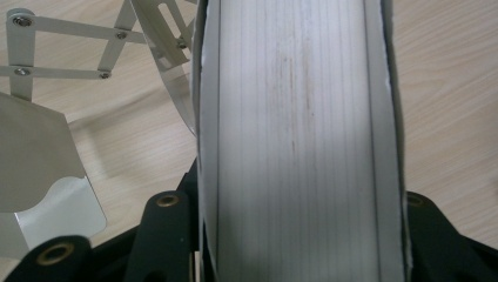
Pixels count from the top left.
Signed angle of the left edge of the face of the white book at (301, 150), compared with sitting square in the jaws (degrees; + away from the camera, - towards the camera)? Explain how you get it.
Normal (right, down, forward): x=-0.11, y=-0.06, z=-0.99
Line between the fingertips: x=1.00, y=0.00, z=0.00
Result: 6

